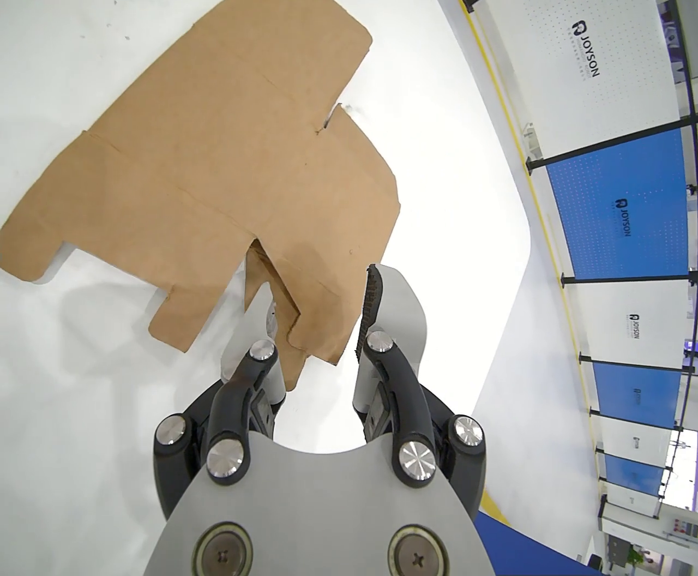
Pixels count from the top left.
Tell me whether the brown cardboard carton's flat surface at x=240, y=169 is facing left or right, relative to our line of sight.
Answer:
right
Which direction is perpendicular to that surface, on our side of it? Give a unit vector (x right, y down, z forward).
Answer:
(0.60, -0.01, -0.80)
